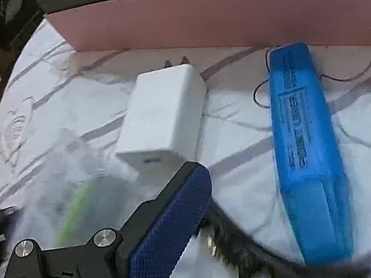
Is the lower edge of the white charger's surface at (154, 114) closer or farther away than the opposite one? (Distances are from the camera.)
Closer
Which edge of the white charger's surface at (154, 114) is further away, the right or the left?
Left
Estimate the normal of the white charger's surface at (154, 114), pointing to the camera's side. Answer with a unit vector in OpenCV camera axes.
(-0.53, -0.44, -0.73)
